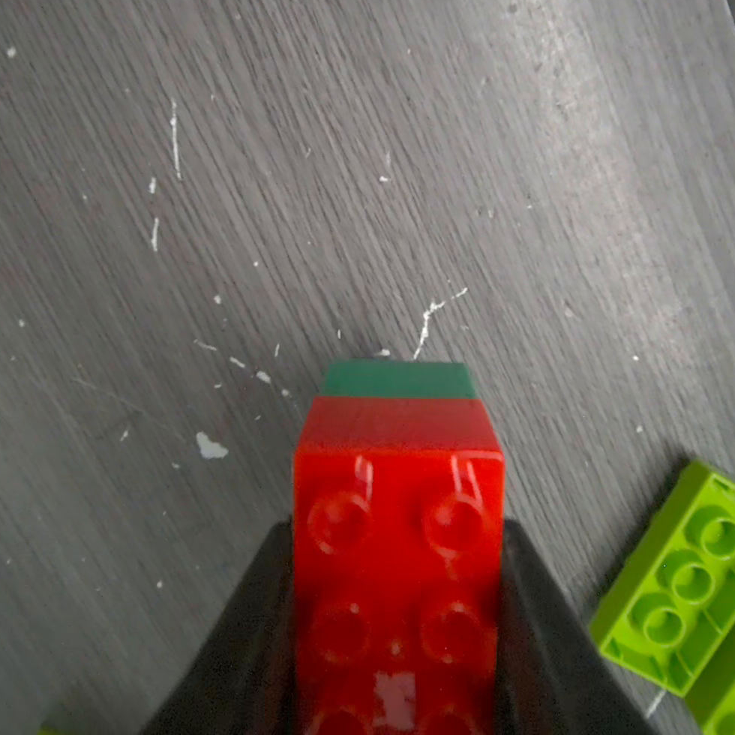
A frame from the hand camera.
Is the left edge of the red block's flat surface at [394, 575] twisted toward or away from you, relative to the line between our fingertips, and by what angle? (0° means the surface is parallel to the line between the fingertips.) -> 0°
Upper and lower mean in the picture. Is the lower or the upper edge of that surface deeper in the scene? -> lower
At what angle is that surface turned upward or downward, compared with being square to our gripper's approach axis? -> 25° up
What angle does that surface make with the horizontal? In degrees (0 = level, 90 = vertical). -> 7°
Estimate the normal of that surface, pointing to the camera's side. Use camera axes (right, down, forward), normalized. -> [-0.04, 0.22, -0.98]
